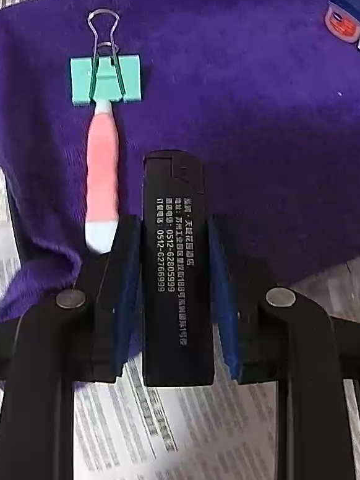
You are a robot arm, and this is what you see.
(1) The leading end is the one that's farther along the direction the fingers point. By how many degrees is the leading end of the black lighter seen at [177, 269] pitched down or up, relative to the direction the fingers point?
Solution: Up by 37°
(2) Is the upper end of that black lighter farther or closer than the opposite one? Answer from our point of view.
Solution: Farther
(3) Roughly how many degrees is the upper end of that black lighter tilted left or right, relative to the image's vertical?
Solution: Left by 3°
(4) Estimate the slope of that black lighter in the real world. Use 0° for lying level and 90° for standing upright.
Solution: 2°
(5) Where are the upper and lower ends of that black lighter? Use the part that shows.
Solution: [172, 149] and [182, 387]
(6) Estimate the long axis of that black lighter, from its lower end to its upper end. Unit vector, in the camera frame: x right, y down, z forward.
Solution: (-0.05, -0.94, 0.35)
